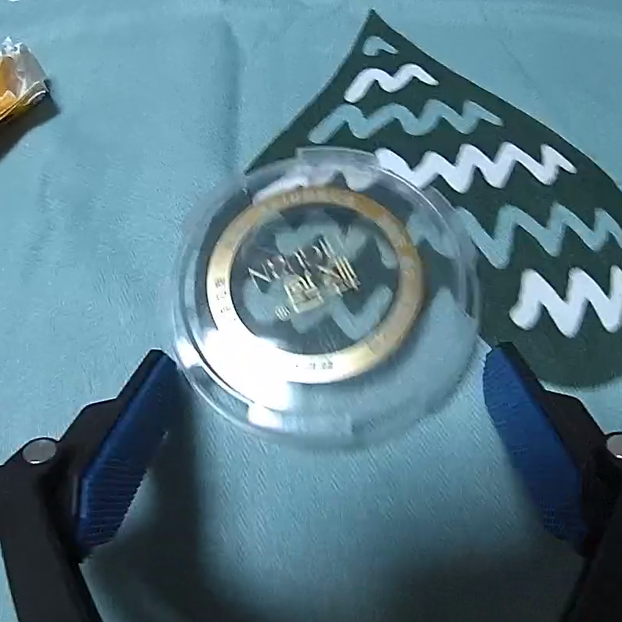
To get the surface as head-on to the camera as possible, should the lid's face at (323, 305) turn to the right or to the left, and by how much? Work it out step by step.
Normal (right, down, forward): (-0.05, -0.38, -0.93)
Result: Turn it right by 2°.
